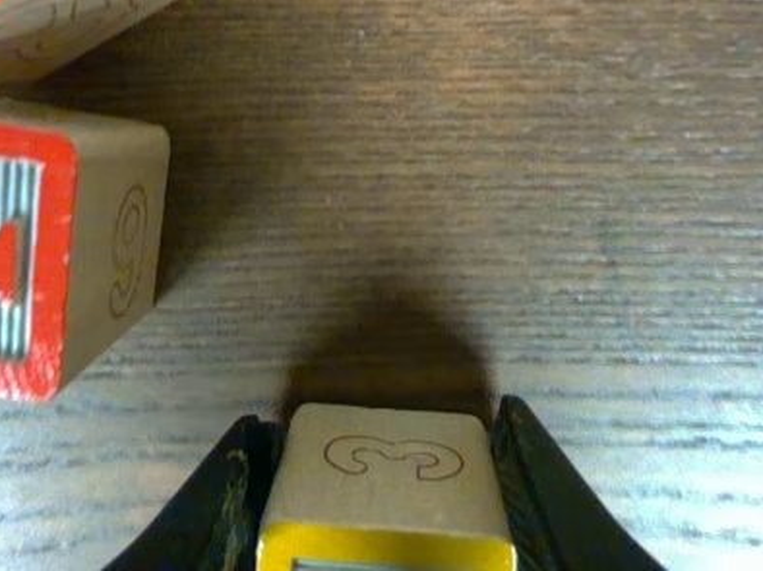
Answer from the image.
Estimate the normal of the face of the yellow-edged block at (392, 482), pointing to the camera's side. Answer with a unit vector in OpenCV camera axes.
x=0.04, y=-0.93, z=-0.35

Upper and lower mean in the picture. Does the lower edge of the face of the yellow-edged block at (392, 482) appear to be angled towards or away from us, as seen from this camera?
Towards

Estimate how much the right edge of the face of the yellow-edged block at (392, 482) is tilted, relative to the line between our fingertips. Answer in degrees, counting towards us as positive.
-1

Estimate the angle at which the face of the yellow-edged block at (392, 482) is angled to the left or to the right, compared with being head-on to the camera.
5 degrees right

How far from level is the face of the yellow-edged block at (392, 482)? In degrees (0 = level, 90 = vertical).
85 degrees

